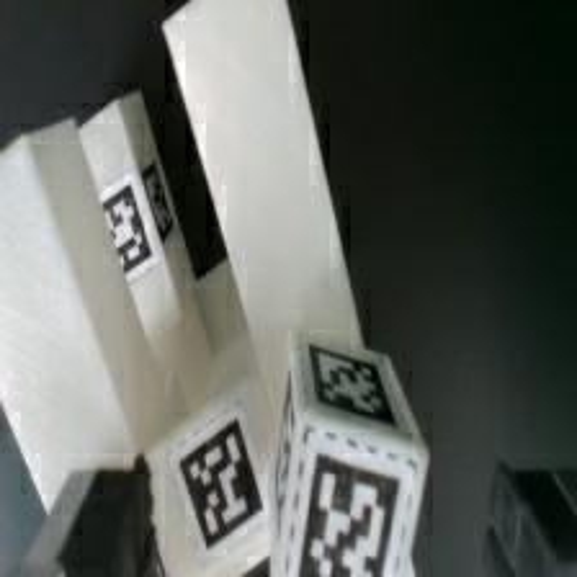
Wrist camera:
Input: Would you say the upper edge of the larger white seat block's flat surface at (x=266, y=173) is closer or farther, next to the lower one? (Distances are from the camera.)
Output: Closer.
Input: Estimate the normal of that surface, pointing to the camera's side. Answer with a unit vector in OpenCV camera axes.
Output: (0.03, 0.34, -0.94)
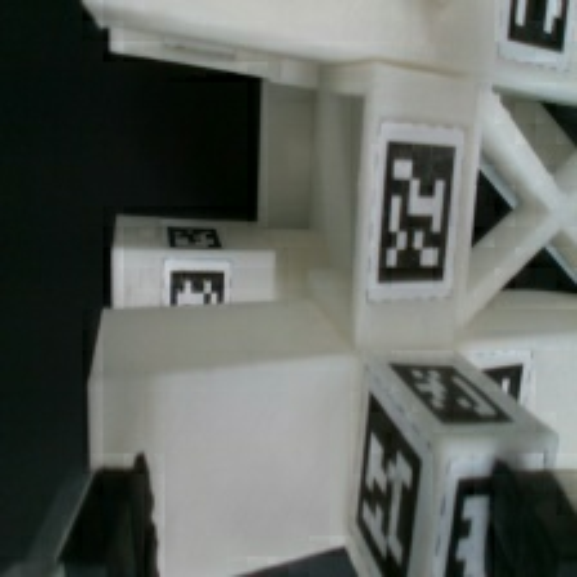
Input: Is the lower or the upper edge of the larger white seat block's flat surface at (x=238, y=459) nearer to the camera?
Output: Upper.
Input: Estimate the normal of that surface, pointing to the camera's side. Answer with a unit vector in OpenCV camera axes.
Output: (0.32, 0.18, -0.93)
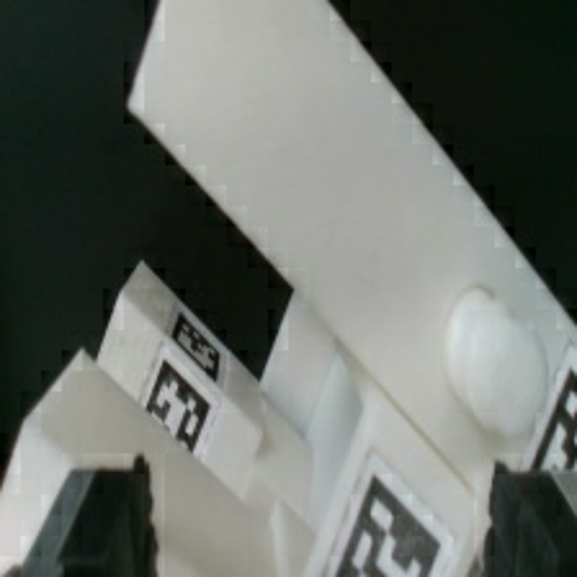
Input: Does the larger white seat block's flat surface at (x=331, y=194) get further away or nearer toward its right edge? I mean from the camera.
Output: Further away.
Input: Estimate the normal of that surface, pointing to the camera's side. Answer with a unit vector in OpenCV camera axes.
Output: (0.13, 0.19, -0.97)
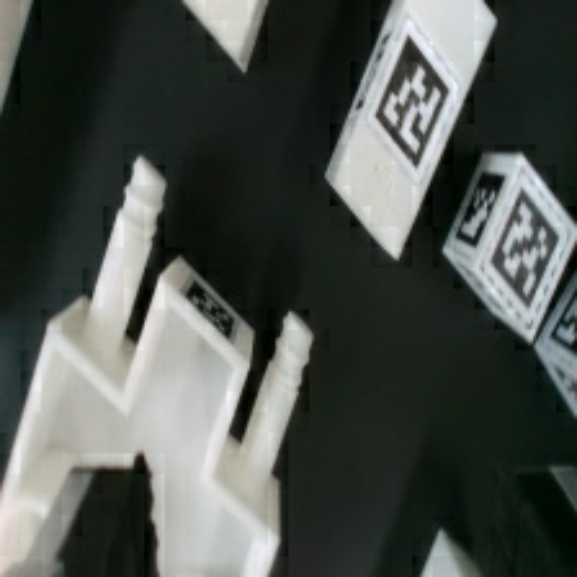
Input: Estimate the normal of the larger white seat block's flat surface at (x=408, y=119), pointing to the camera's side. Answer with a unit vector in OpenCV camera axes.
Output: (0.02, 0.19, -0.98)
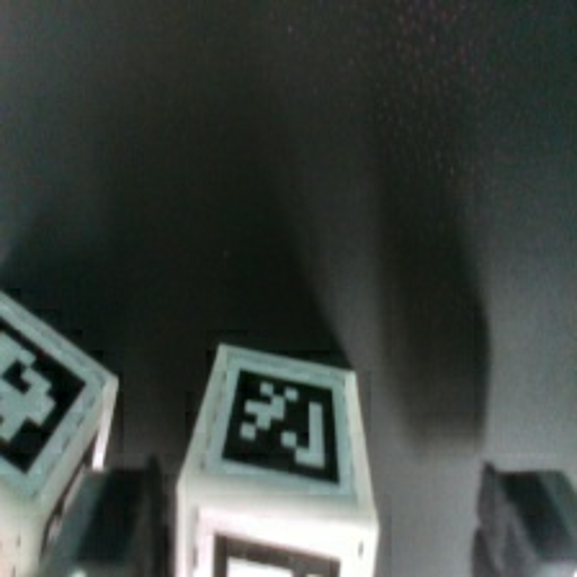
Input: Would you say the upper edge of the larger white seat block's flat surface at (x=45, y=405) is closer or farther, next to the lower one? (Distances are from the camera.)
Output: Farther.
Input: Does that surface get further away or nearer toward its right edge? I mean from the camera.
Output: Further away.
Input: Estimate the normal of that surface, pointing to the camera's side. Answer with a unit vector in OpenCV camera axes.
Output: (0.44, -0.81, -0.39)
